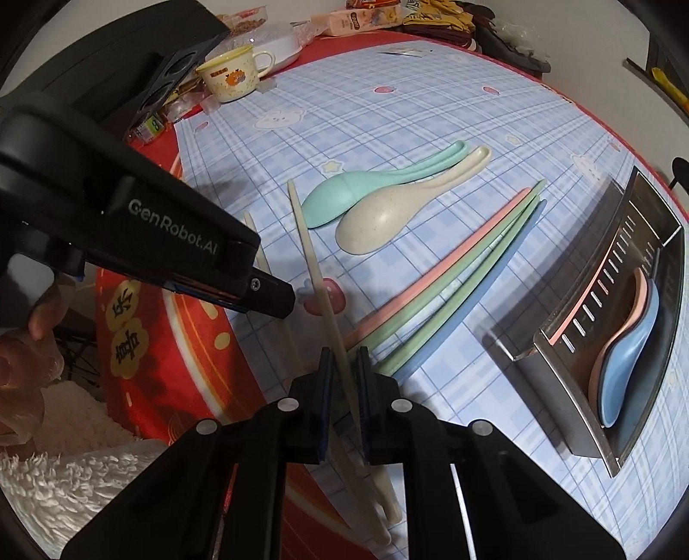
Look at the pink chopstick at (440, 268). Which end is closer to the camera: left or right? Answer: left
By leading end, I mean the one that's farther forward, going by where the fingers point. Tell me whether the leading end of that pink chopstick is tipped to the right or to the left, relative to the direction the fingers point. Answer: right
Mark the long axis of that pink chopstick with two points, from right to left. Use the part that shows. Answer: (529, 187) and (344, 344)
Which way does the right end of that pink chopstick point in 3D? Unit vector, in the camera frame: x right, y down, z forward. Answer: (0.80, -0.58, 0.17)
